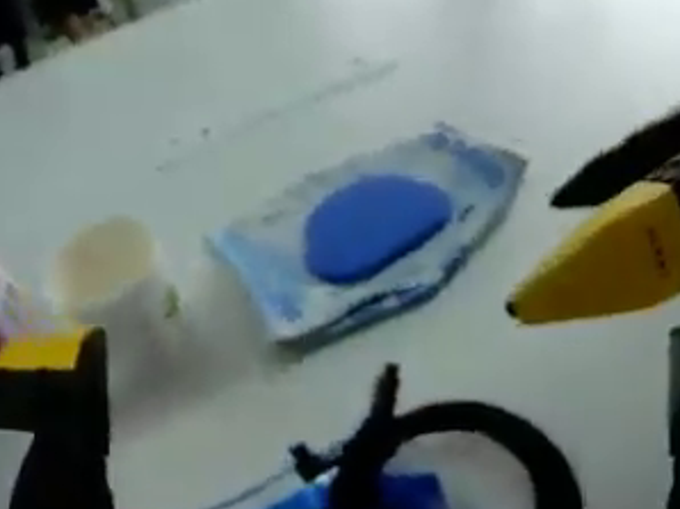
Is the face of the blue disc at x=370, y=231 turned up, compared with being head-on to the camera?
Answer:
Yes.
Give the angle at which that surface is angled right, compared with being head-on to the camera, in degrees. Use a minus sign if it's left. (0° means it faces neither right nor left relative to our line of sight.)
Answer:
-4
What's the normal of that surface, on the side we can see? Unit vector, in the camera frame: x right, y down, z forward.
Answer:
[-0.10, -0.64, -0.76]
